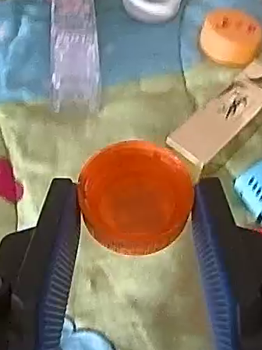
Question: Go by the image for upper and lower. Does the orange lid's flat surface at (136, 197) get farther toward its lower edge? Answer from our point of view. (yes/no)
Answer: no

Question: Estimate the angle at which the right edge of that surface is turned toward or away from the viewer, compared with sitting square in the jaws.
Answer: 1° toward

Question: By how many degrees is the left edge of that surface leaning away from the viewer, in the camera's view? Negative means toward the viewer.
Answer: 0

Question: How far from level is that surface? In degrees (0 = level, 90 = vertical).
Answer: 21°

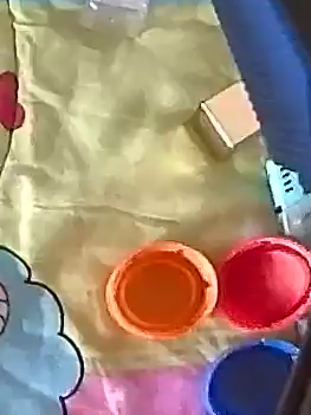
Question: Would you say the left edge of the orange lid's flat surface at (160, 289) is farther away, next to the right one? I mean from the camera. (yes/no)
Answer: no

